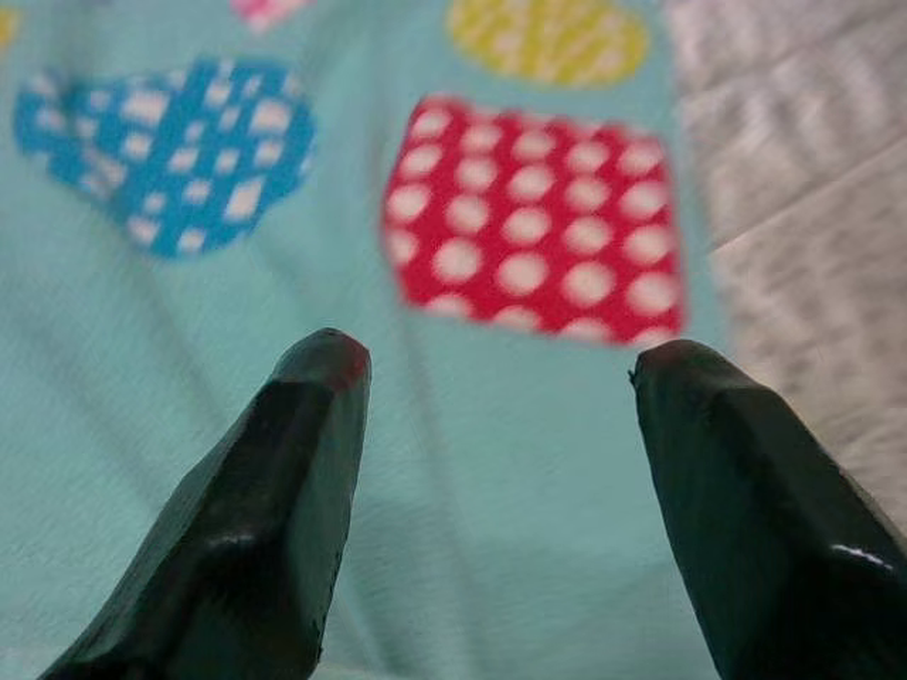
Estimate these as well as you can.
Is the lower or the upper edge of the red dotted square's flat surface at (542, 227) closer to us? Lower
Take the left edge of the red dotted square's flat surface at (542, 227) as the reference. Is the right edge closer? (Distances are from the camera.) No
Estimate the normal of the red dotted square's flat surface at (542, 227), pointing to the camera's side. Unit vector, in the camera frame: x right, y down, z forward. (0.14, -0.58, -0.81)
